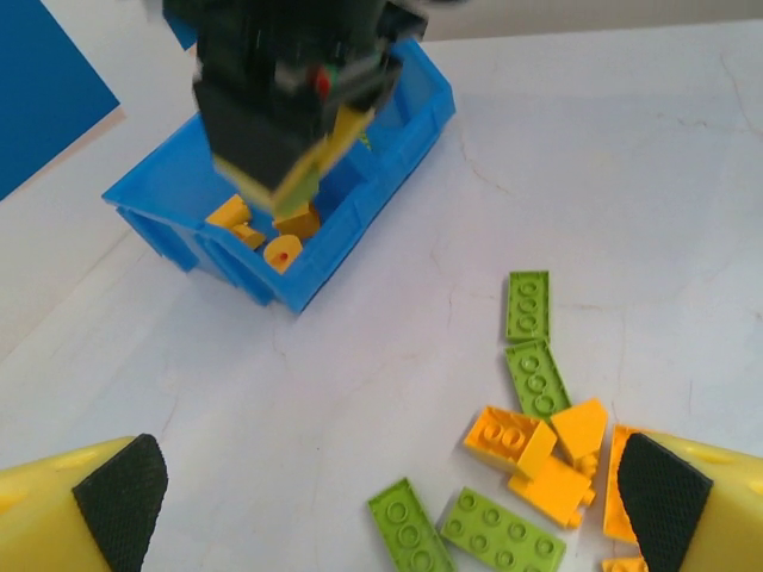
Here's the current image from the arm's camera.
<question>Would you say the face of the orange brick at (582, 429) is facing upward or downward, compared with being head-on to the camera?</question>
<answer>upward</answer>
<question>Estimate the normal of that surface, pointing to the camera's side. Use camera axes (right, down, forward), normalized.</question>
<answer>(-0.29, -0.60, -0.75)</answer>
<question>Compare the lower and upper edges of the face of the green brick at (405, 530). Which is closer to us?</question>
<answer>the lower edge</answer>
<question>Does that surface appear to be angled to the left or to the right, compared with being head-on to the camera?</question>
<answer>to the left</answer>
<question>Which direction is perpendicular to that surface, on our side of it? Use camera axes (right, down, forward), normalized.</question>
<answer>(-0.28, -0.61, -0.74)</answer>
